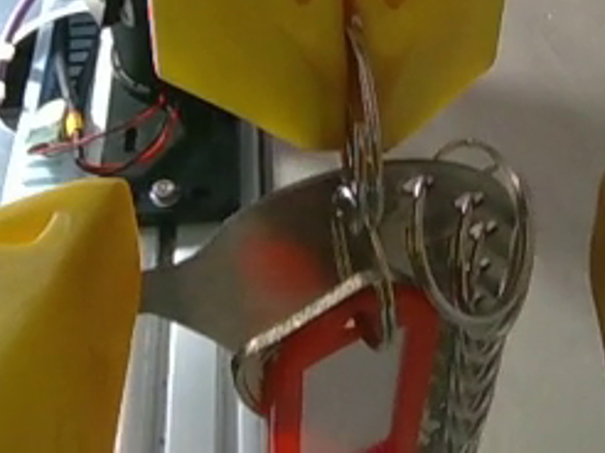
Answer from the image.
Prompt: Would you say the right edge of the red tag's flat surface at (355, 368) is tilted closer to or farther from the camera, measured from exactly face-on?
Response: farther

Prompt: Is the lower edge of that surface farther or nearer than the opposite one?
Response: farther

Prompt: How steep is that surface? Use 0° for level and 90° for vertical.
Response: 74°

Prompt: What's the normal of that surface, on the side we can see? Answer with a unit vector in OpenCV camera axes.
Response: (0.14, 0.67, -0.73)

